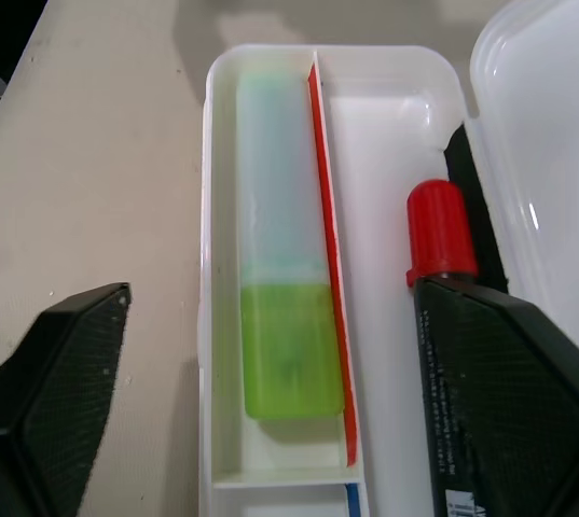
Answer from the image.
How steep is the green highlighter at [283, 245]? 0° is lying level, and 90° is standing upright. 3°
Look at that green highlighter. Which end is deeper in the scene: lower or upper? the upper end
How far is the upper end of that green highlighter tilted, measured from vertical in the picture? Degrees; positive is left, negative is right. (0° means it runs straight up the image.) 4
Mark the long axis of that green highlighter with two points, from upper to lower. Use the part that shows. [271, 69] and [295, 418]
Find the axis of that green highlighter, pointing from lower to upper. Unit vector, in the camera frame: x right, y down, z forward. [-0.07, -0.94, 0.35]
